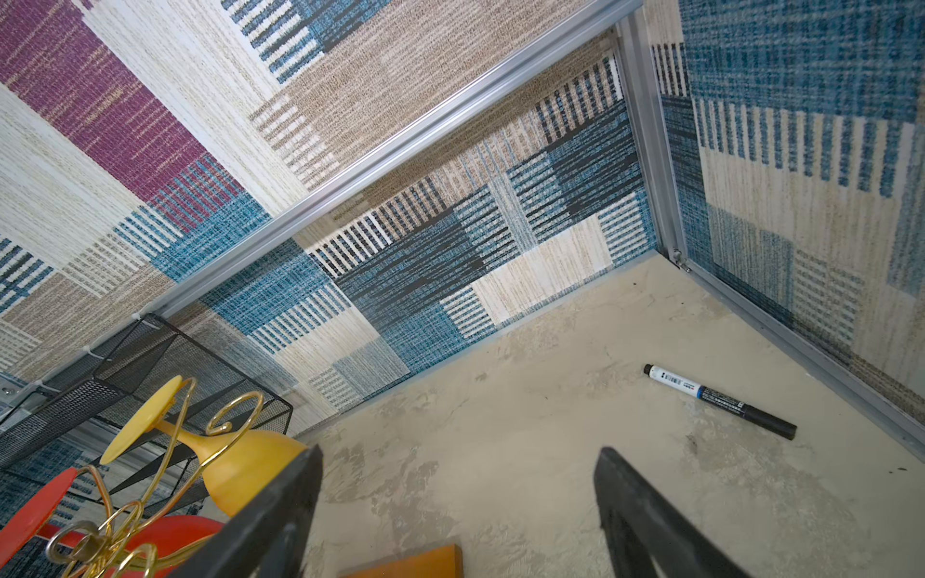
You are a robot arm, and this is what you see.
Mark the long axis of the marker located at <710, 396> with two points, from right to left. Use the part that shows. <795, 433> and <644, 367>
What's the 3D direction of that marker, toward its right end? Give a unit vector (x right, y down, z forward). (0.57, 0.23, -0.79)
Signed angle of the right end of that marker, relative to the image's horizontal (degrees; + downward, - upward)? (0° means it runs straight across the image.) 23
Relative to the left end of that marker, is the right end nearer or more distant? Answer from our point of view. Nearer
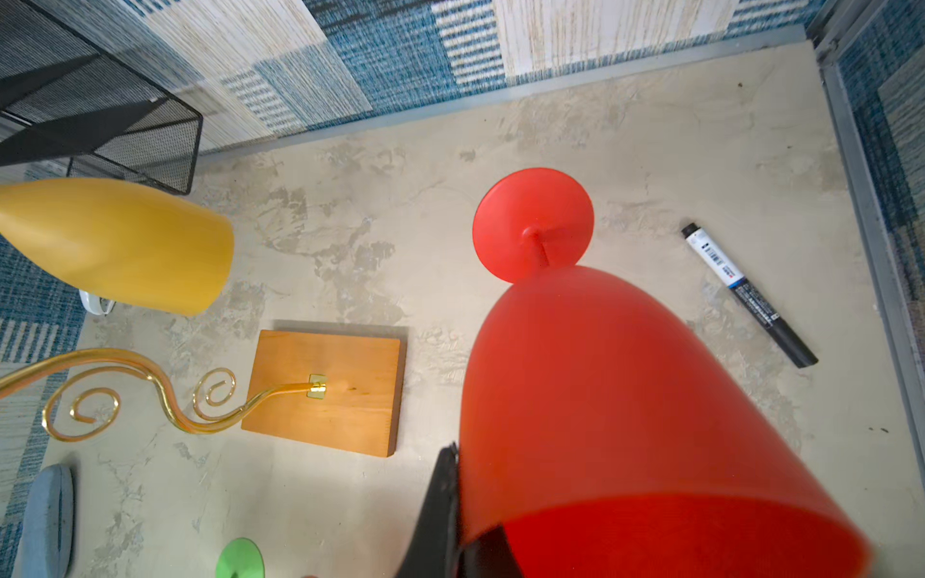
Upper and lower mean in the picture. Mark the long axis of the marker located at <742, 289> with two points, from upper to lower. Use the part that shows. <686, 225> and <810, 365>
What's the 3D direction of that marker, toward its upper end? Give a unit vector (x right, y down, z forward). (-0.48, -0.82, 0.33)
